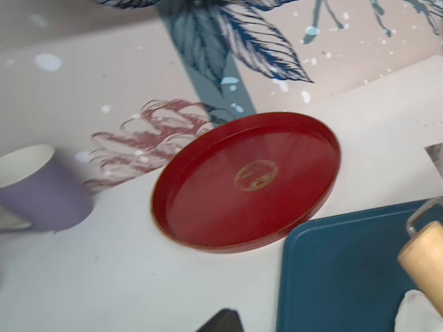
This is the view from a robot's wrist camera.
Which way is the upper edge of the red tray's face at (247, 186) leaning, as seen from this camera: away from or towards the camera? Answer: away
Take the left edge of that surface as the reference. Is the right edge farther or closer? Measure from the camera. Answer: closer
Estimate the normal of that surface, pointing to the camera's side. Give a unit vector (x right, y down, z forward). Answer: [-0.37, -0.73, -0.57]
